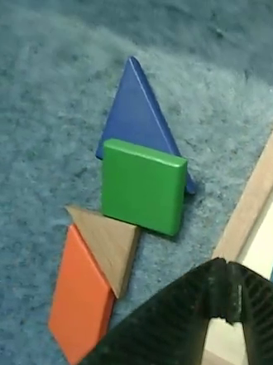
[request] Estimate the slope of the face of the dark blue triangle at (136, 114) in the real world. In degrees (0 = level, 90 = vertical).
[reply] 1°
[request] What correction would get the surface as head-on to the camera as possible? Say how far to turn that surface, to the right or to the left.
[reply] turn it 23° right
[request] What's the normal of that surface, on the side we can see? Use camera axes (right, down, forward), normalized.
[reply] x=-0.39, y=-0.02, z=-0.92
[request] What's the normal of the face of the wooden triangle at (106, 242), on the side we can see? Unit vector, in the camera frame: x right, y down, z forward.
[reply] x=-0.38, y=-0.02, z=-0.92
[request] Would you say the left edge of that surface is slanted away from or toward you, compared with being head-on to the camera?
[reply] away
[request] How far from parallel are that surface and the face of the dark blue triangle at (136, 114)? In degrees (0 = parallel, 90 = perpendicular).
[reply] 1°
